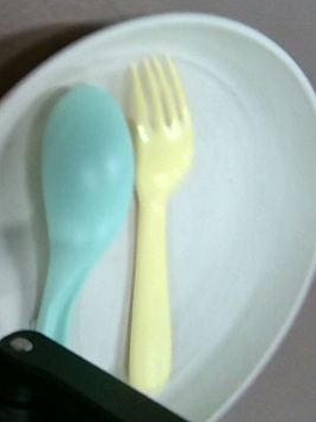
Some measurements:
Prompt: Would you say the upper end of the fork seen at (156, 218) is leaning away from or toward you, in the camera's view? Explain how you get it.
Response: Ends: upper (168, 56); lower (142, 391)
Axis, lower to upper (right, down, forward): (0.09, -0.91, -0.41)
Result: Toward me.

